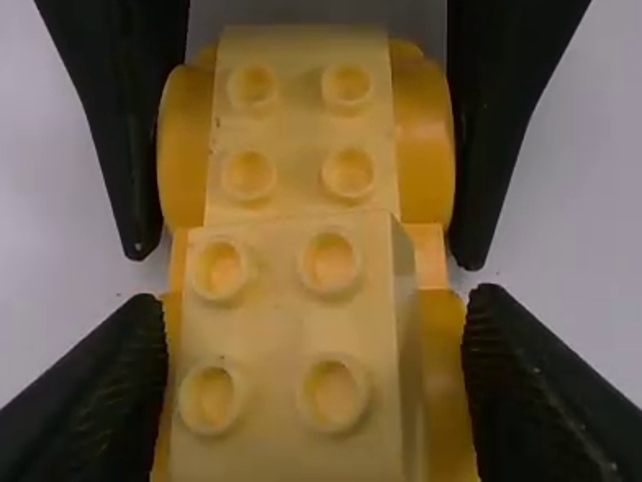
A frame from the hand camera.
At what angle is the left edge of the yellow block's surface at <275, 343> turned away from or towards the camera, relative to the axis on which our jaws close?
6° away from the camera
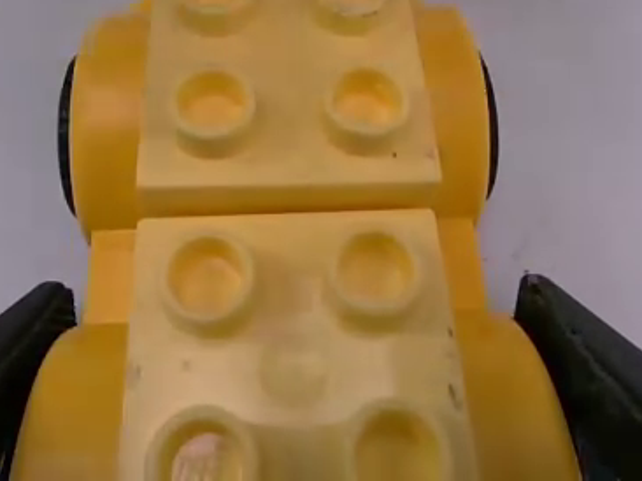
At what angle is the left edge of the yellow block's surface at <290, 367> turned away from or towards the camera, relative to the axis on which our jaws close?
2° towards the camera
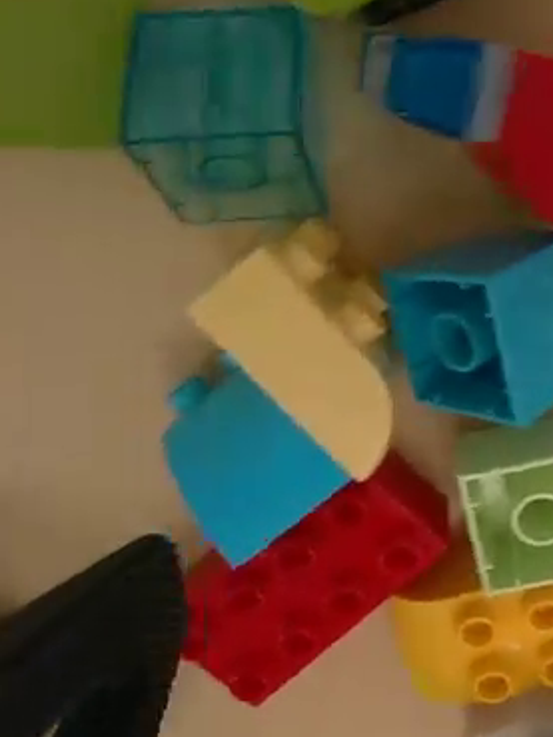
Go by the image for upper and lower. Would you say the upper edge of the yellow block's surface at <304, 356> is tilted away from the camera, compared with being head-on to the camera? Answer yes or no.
No
